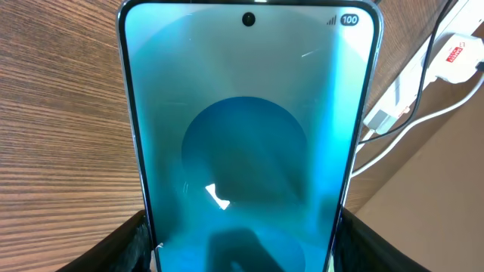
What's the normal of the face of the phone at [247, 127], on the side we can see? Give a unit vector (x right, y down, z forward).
(-0.03, 0.37, -0.93)
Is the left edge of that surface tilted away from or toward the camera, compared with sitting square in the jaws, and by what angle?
1° away
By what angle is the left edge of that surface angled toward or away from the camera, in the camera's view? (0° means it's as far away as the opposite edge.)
0°
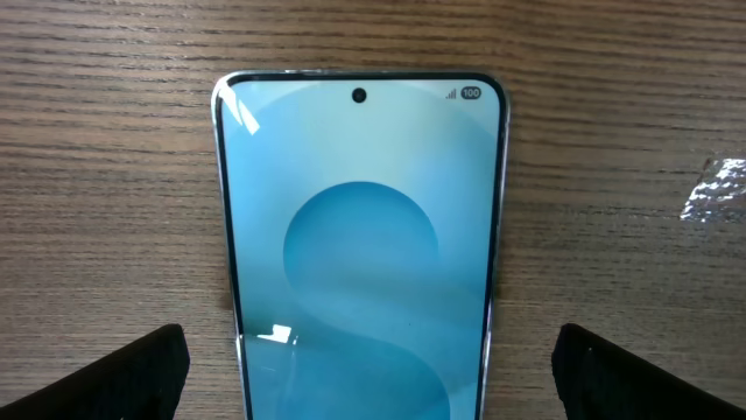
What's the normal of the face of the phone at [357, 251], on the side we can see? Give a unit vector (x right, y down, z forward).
(0.02, 0.26, -0.97)
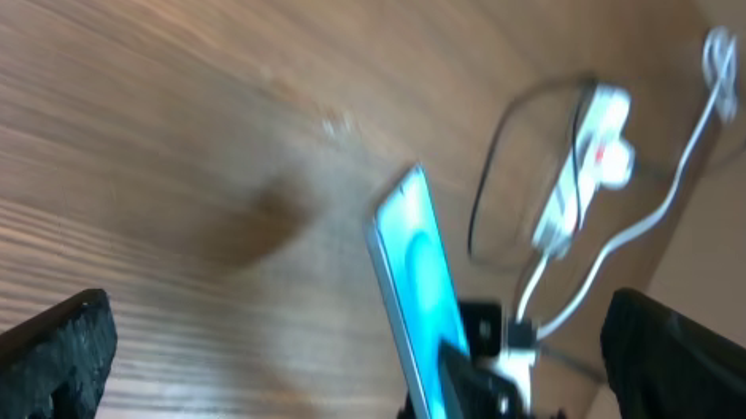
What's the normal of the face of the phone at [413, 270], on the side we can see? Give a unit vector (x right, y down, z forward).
(0.79, -0.03, -0.61)
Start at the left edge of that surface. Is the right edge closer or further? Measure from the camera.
further
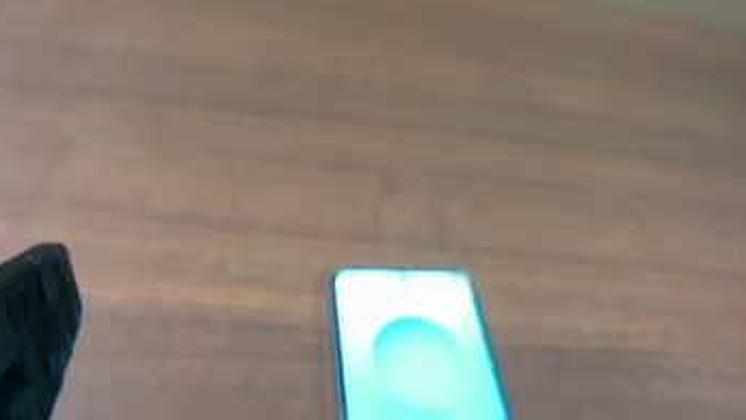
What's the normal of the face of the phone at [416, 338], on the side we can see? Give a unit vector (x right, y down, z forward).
(0.21, -0.69, -0.69)
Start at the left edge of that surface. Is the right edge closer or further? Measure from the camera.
further
